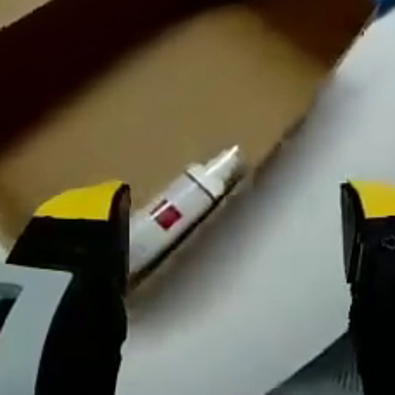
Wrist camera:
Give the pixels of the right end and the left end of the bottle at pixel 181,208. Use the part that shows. 240,150 and 120,264
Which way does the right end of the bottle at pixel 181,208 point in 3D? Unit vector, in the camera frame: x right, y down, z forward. [0.67, -0.68, 0.30]
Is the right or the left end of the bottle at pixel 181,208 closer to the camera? the left end
